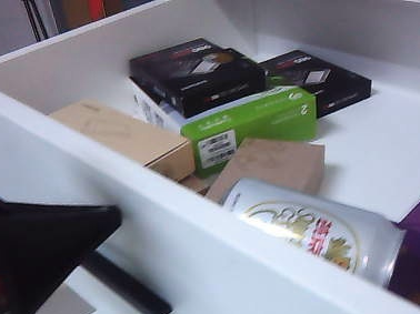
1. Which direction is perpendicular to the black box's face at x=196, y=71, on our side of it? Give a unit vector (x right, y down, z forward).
[-0.12, -0.85, -0.51]
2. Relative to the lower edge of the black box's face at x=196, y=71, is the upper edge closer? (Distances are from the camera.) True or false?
false
